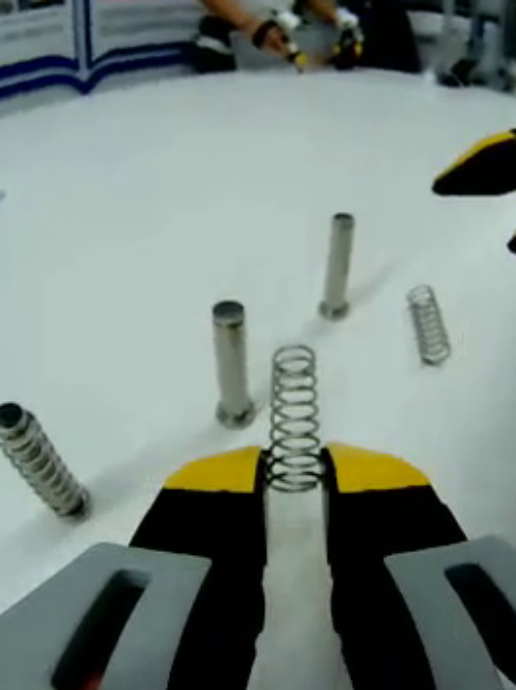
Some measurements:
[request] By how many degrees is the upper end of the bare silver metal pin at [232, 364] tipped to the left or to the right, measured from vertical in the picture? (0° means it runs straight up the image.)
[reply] To the left by 5 degrees
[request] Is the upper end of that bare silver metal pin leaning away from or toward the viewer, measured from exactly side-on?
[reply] Toward the viewer
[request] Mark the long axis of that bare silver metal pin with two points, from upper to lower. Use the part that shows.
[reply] [227, 300] and [237, 427]
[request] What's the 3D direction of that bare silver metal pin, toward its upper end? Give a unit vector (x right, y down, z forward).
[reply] (-0.01, -0.71, -0.70)
